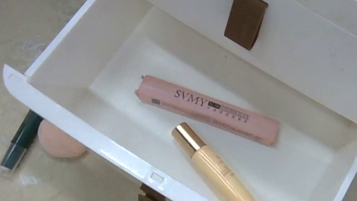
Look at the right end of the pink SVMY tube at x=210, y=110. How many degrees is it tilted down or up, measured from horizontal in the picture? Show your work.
Ends: right x=277, y=134; left x=137, y=84
Result: 20 deg down
